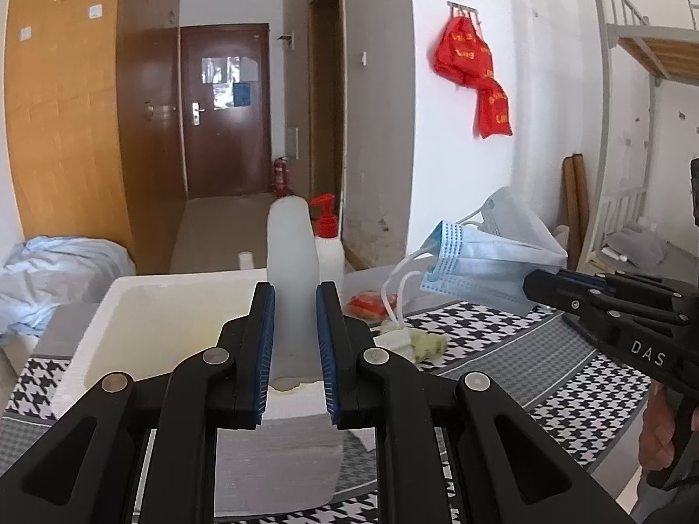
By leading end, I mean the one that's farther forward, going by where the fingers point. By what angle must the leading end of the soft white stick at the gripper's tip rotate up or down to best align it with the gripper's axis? turn it 36 degrees down
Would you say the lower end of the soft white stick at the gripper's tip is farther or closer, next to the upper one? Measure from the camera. closer
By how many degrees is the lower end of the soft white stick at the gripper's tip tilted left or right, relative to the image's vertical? 3 degrees right
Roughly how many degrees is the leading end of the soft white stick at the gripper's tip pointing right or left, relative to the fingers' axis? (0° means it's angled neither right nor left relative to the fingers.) 3 degrees left
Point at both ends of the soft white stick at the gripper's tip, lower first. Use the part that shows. (300, 390) and (289, 195)
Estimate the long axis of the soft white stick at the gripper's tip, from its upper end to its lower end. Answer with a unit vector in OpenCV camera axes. (0.14, 0.87, -0.46)
